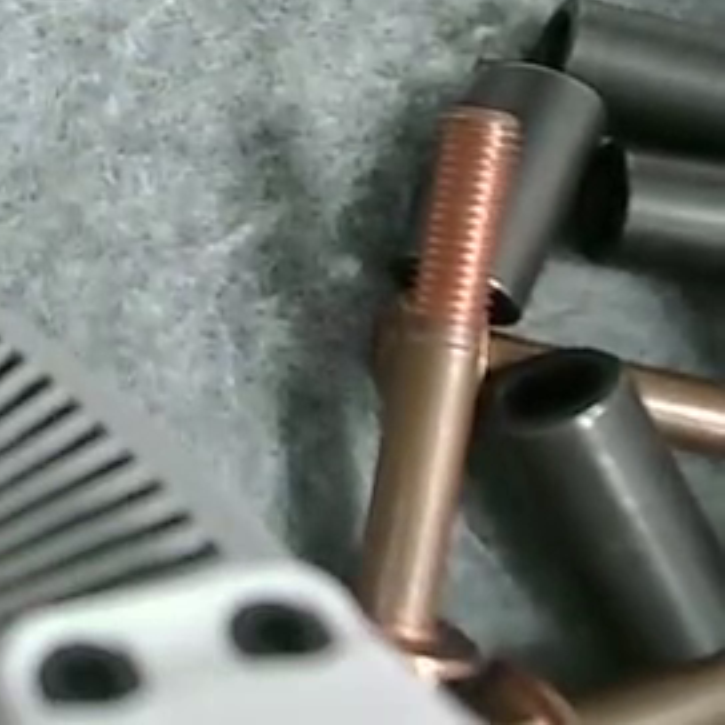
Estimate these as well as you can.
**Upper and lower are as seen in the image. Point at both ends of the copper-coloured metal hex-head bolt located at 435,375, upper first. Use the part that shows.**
480,107 and 388,657

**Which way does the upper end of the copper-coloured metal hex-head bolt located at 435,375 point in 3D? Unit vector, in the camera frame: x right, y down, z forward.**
[0.20, -0.98, 0.04]

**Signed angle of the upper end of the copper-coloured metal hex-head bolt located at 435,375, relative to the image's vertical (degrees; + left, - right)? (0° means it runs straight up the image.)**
-10

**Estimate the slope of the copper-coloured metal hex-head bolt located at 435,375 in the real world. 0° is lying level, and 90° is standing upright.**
13°

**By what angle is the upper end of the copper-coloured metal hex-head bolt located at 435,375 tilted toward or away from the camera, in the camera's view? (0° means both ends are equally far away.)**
away by 2°

